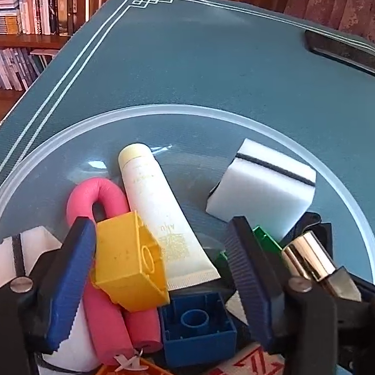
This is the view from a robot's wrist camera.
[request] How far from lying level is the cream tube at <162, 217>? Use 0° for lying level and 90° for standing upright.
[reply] 3°
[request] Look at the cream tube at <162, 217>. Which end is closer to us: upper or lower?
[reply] the lower end
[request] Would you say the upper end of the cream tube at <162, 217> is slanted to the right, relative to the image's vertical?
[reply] no
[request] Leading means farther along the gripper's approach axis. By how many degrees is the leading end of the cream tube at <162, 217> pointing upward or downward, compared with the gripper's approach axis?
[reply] upward by 28°
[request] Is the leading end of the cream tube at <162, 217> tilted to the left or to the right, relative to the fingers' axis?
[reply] to the left
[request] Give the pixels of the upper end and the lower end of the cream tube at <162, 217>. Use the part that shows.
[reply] <127, 146> and <198, 288>
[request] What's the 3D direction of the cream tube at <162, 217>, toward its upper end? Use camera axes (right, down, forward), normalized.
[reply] x=-0.44, y=-0.72, z=0.53
